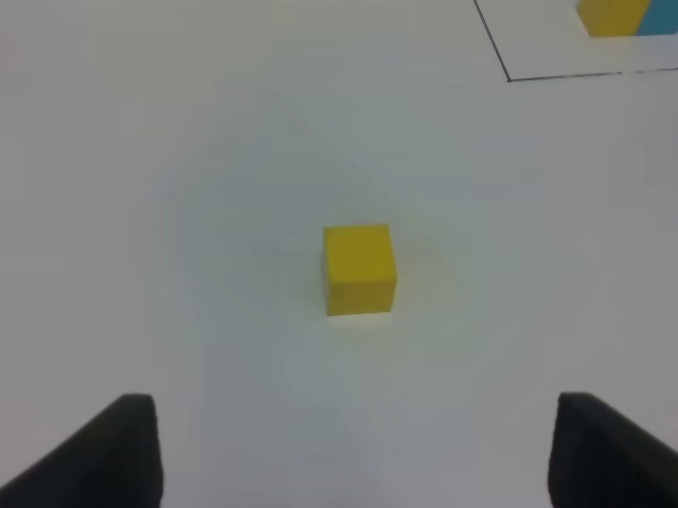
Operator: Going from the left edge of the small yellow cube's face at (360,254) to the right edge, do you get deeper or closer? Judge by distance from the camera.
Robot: deeper
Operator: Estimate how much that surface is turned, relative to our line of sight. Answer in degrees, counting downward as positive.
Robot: -34
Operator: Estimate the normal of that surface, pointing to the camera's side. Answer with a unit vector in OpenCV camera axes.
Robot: x=0.09, y=-0.55, z=-0.83
